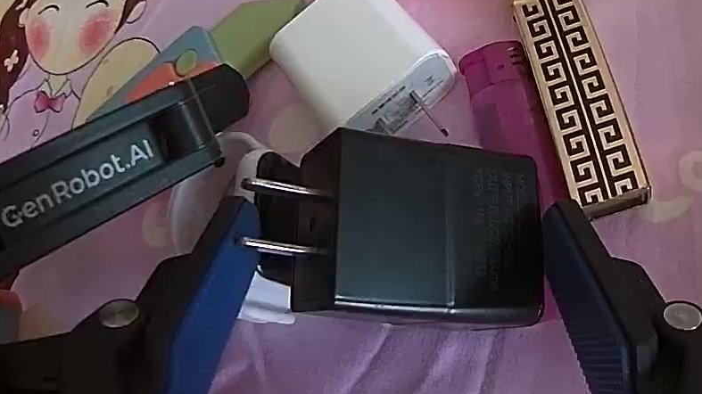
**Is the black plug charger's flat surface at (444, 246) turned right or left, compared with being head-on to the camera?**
Right

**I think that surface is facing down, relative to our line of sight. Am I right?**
No

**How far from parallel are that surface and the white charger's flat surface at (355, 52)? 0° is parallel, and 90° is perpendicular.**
38°

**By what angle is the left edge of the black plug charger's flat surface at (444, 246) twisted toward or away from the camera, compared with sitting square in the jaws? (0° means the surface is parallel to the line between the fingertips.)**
Toward the camera by 20°

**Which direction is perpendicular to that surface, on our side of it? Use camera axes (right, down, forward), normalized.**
[0.28, -0.26, -0.92]

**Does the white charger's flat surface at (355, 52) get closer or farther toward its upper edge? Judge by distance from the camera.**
Farther

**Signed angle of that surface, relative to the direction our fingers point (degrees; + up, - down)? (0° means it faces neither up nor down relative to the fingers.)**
41

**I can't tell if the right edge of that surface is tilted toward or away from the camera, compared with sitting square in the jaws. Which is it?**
Toward the camera

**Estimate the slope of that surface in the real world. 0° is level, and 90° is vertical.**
5°

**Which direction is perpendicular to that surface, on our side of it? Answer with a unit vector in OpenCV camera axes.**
[-0.37, -0.21, -0.91]

